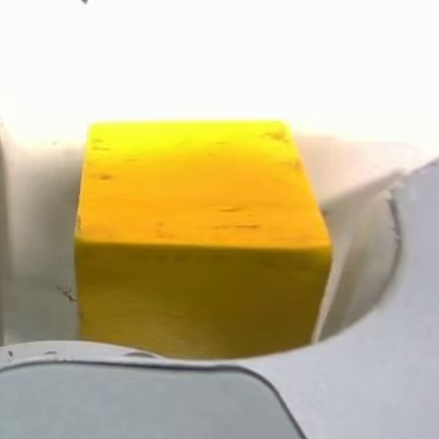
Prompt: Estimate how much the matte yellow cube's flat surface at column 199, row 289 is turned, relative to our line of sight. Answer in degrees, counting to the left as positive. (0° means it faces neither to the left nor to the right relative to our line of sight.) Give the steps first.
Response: Normal (right, down, forward): [0.04, 0.56, -0.83]
Result: 0

